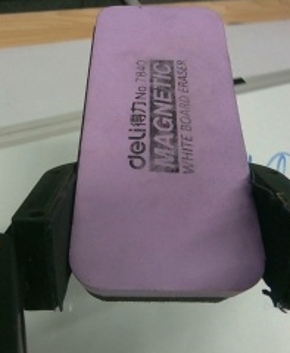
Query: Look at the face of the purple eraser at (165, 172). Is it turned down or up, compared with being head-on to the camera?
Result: Up
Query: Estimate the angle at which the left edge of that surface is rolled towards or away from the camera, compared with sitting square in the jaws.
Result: 1° towards
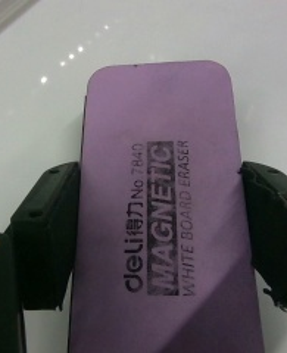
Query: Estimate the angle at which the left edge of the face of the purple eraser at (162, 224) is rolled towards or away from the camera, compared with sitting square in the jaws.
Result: 4° away
